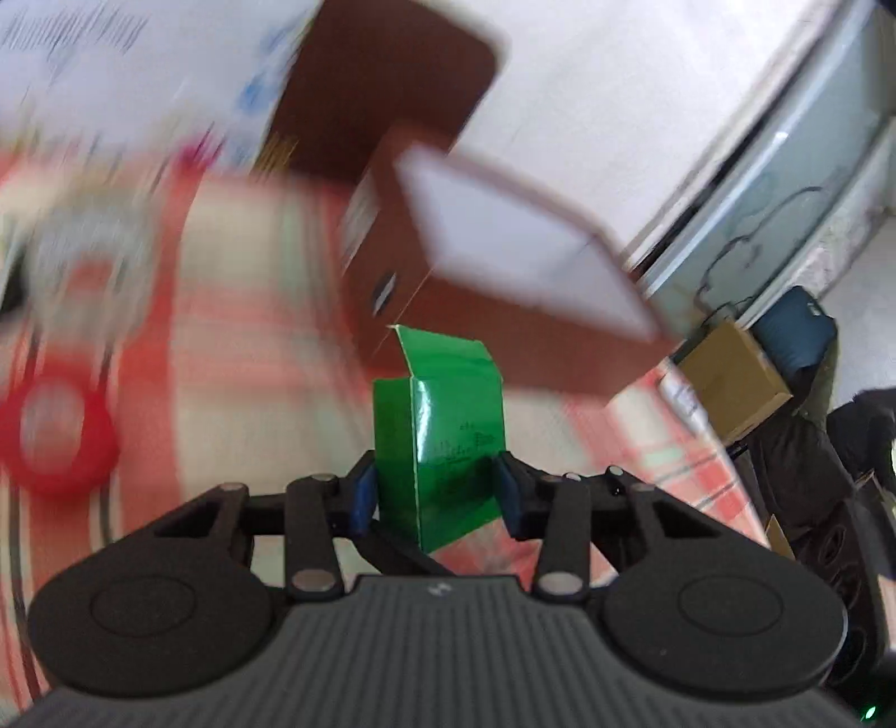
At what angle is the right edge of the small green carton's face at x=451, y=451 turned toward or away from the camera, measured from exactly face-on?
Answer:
away by 43 deg
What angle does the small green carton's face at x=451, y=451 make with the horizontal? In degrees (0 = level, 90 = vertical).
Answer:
32 deg
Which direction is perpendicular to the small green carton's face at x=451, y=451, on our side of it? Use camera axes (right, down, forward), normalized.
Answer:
[0.68, -0.11, -0.73]
